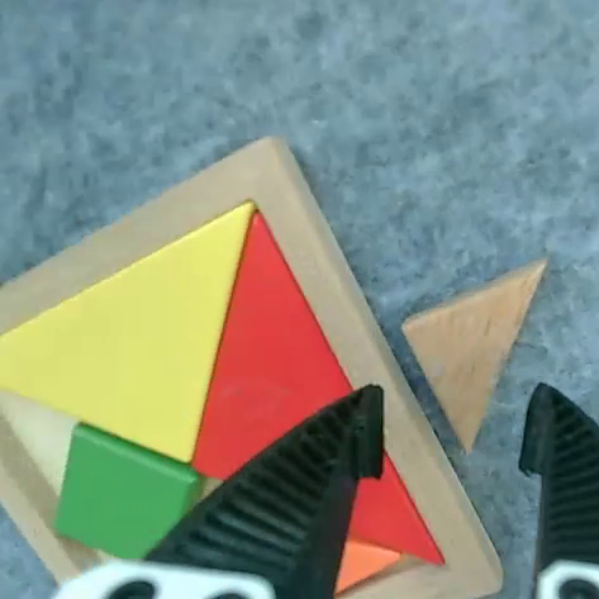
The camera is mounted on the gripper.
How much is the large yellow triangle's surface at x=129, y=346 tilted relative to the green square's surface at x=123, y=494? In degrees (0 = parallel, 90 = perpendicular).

0 degrees

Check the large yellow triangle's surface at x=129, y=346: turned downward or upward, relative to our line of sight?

downward

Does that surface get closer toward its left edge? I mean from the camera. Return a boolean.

false

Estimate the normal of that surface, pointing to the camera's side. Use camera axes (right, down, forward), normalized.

x=-0.34, y=0.26, z=-0.90

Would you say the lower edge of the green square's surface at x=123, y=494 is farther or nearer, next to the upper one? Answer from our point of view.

farther

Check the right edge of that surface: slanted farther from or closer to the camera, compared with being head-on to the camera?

closer to the camera

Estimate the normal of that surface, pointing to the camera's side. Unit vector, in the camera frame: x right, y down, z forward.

x=-0.34, y=0.26, z=-0.91

